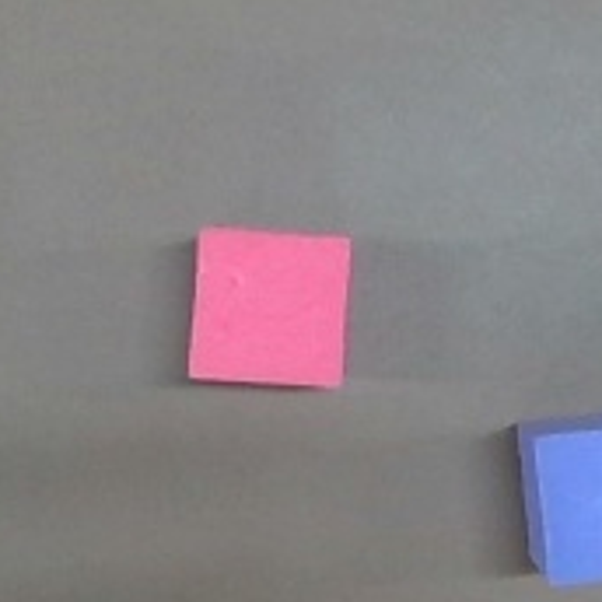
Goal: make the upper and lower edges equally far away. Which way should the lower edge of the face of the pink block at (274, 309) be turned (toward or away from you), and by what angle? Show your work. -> Normal (right, down, forward): (-0.04, -0.01, -1.00)
Result: 0 deg.
